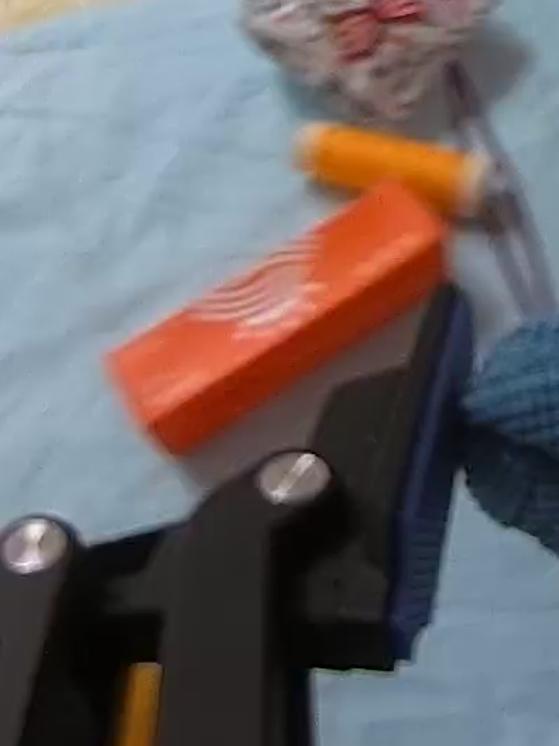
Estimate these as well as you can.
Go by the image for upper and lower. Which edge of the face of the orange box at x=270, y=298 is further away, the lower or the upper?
upper
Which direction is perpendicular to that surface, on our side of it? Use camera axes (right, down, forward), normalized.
[-0.23, -0.39, -0.89]
